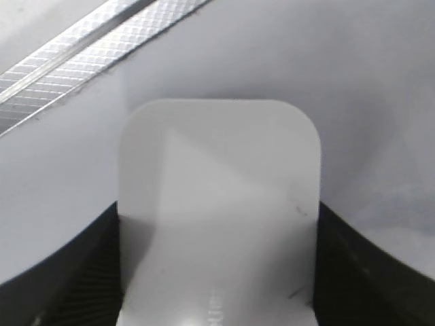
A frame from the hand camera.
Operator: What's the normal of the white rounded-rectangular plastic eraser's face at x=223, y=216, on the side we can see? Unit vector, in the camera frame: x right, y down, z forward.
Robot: x=-0.04, y=0.09, z=-1.00
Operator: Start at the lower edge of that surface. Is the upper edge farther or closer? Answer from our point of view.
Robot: closer
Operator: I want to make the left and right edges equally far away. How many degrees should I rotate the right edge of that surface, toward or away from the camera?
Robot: turn it away from the camera by 1°
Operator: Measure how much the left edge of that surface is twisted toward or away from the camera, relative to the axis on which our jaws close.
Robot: away by 3°
